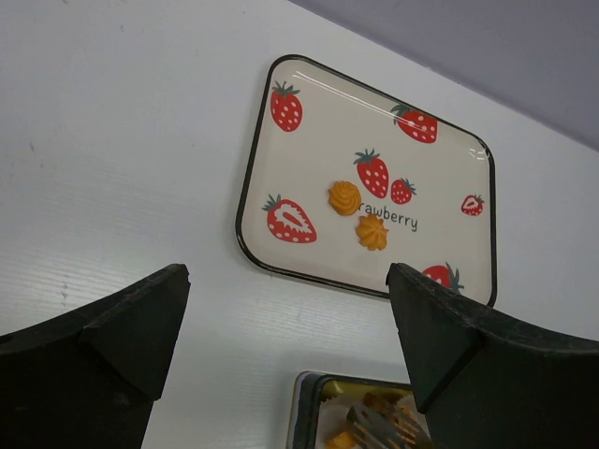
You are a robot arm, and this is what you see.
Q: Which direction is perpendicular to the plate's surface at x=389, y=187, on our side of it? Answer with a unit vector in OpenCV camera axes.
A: x=0.39, y=-0.24, z=-0.89
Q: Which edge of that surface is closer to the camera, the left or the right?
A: The left edge
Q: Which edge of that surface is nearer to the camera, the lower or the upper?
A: The lower edge
